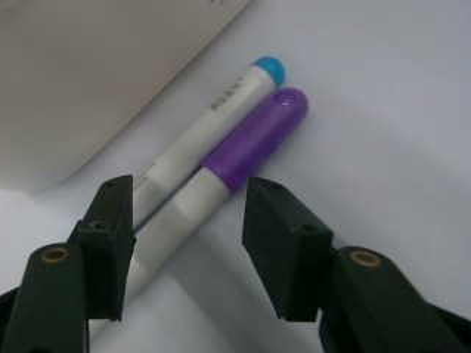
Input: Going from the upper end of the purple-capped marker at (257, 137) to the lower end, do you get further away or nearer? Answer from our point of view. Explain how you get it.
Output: Ends: lower (218, 180); upper (300, 90)
Axis, upper to lower (right, down, forward): x=-0.64, y=0.72, z=-0.26
Result: Nearer.
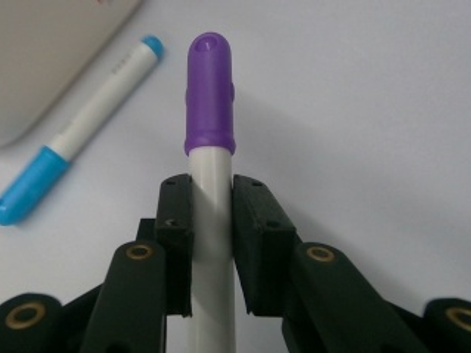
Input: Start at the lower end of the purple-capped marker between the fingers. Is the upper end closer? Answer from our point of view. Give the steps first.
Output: Ends: upper (208, 33); lower (211, 153)
Axis, lower to upper (right, down, forward): x=-0.04, y=-0.98, z=0.20
Result: No.
